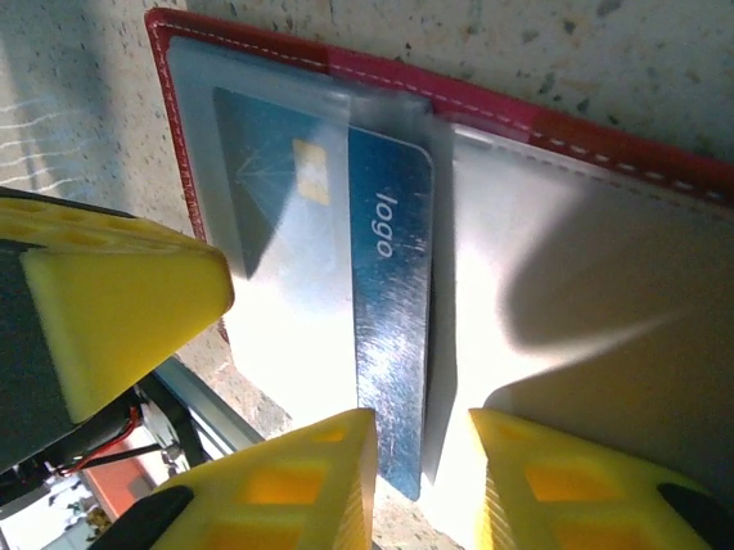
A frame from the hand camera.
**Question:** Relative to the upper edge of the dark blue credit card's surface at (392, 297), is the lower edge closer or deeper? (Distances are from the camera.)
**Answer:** deeper

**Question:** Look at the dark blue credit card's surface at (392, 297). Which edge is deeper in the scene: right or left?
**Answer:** left

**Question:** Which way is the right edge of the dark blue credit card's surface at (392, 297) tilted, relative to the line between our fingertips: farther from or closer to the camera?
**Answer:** closer

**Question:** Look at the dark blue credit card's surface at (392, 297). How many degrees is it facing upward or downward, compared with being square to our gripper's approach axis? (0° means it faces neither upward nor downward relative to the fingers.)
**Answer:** 3 degrees down

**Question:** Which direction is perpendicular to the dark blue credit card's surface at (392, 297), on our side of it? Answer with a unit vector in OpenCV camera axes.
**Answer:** x=-0.69, y=0.43, z=-0.59

